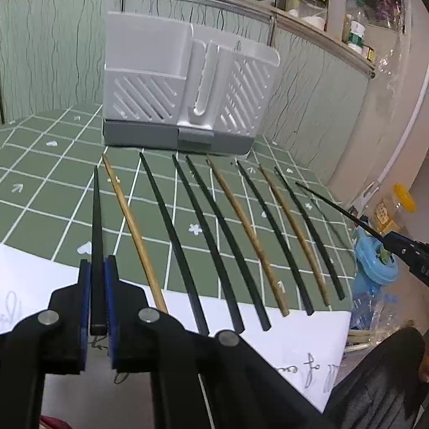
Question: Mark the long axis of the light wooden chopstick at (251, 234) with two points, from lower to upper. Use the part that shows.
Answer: (286, 315) and (206, 156)

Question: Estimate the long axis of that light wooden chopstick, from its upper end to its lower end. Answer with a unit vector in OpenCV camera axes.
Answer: x=0.37, y=0.73, z=-0.58

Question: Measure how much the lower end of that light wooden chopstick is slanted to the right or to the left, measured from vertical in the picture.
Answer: Right by 27°

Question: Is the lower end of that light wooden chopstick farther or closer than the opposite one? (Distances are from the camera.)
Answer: Closer

